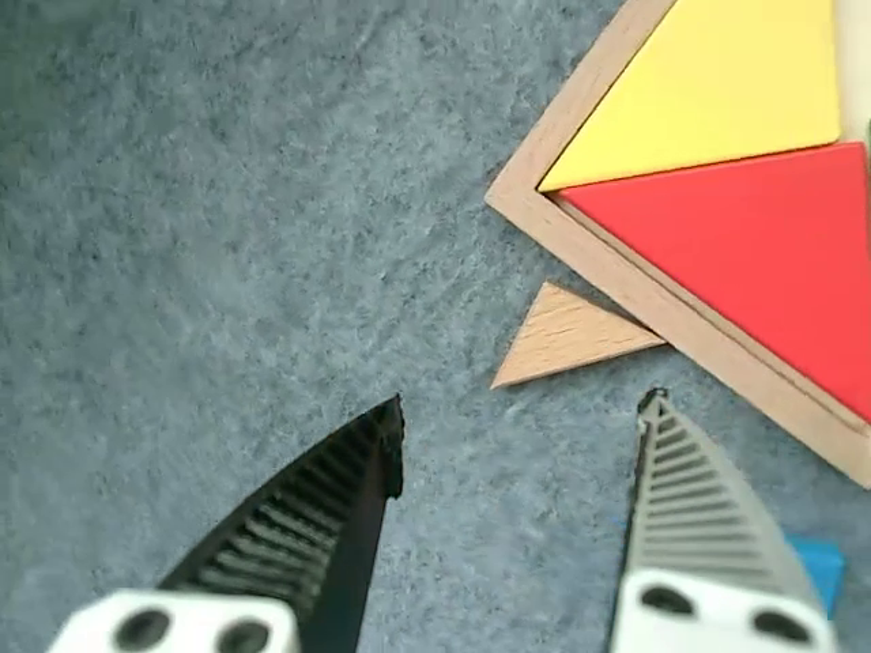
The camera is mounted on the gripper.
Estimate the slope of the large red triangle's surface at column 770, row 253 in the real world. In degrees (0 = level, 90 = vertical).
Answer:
1°
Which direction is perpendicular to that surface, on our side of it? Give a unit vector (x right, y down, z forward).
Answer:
[-0.28, 0.19, -0.94]
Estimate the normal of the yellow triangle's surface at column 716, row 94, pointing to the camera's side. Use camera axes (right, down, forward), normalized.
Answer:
[-0.28, 0.15, -0.95]
